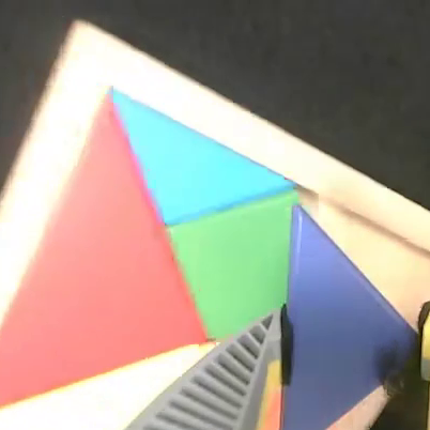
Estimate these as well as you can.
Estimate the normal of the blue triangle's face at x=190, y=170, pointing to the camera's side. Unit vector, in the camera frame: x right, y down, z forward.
x=-0.05, y=0.25, z=-0.97

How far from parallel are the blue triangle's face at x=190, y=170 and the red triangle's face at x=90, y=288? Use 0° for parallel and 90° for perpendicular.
0°

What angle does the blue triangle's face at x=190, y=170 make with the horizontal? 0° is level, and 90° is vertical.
0°

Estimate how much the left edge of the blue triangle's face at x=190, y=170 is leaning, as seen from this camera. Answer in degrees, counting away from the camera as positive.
5

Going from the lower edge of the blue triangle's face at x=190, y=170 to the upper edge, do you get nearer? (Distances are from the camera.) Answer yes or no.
yes

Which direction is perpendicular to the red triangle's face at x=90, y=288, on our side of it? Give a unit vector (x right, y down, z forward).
x=-0.05, y=0.24, z=-0.97

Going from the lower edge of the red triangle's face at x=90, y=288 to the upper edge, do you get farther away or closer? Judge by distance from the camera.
closer

